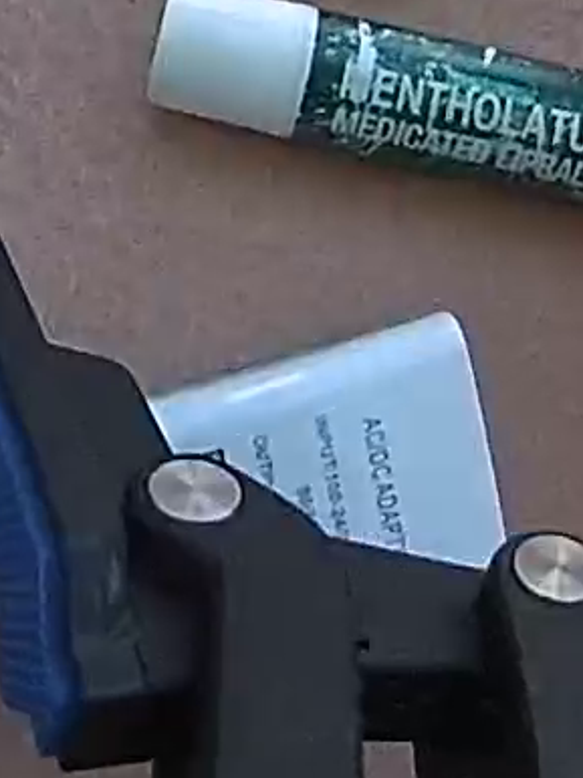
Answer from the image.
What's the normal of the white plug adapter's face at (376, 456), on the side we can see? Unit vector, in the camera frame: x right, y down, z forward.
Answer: x=0.16, y=0.02, z=-0.99
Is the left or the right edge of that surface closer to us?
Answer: the left edge
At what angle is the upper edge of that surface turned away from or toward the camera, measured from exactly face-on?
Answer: toward the camera by 4 degrees
